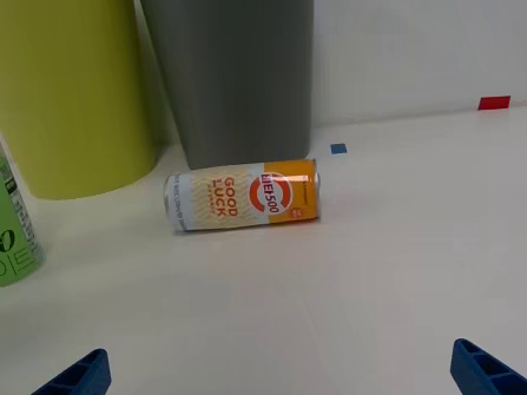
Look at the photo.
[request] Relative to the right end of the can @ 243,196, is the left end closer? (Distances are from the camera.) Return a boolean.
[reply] False
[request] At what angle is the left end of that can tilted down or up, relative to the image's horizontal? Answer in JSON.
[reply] {"direction": "down", "degrees": 8}
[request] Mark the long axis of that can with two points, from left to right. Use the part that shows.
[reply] 165,208 and 319,185
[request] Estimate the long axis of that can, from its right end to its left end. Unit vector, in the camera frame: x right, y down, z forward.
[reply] x=-0.98, y=0.14, z=0.10
